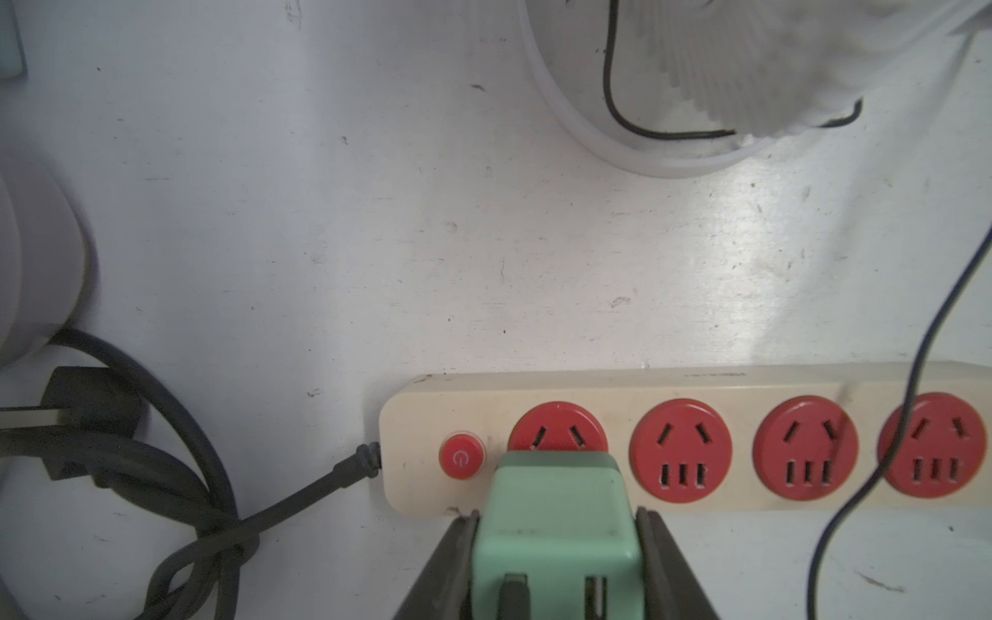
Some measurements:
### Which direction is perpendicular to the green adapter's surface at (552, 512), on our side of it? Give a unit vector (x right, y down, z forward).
(-0.02, -0.99, -0.12)

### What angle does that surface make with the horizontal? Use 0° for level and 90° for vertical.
89 degrees

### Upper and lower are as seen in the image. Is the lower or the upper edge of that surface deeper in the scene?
upper

